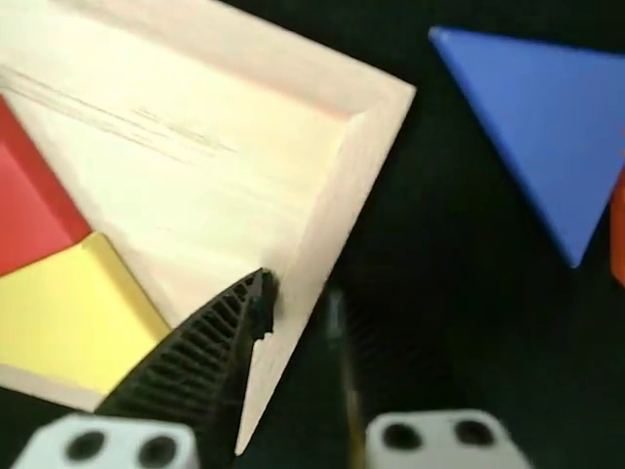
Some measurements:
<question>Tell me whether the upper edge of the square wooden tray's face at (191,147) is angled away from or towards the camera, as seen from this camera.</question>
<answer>Towards.</answer>
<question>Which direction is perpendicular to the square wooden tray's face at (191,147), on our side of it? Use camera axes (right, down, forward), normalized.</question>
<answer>[-0.02, 0.46, -0.89]</answer>
